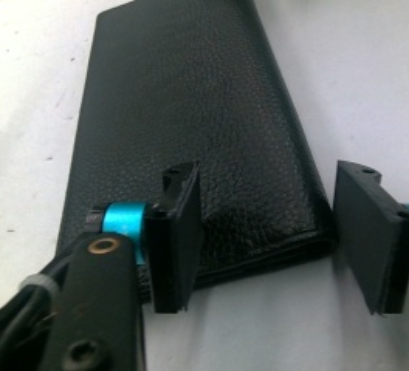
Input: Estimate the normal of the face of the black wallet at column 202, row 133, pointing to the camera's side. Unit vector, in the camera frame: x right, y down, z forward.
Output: (-0.35, -0.50, -0.80)
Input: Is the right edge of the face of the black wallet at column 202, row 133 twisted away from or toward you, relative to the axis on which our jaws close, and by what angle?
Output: 15 degrees toward.
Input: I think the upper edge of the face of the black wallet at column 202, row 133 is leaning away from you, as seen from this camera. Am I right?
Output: Yes.
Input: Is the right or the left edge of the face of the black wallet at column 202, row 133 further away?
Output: Left.
